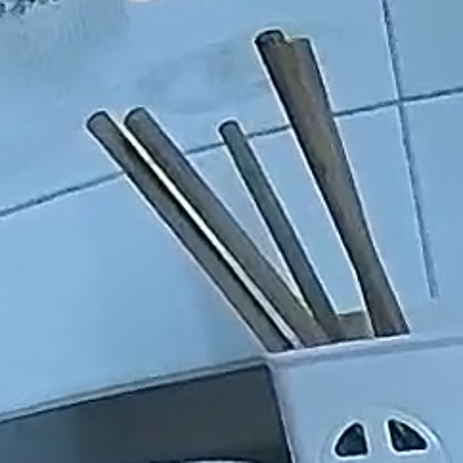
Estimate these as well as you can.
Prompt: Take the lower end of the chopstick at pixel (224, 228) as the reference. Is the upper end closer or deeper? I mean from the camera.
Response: closer

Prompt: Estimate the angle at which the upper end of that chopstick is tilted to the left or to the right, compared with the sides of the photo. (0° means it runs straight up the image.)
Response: to the left by 39 degrees

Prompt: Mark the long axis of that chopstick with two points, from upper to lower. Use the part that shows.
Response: (129, 111) and (320, 347)

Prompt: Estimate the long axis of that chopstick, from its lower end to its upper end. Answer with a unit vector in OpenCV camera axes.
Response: x=-0.57, y=-0.72, z=-0.39

